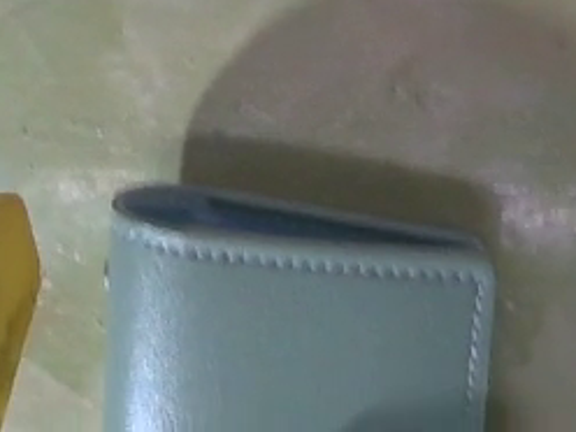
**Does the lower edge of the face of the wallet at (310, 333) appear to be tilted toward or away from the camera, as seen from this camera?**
Away.

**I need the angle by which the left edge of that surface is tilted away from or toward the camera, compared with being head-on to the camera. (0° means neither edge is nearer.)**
Away by 8°.

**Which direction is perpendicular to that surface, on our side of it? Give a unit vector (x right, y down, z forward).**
x=-0.15, y=0.38, z=-0.91

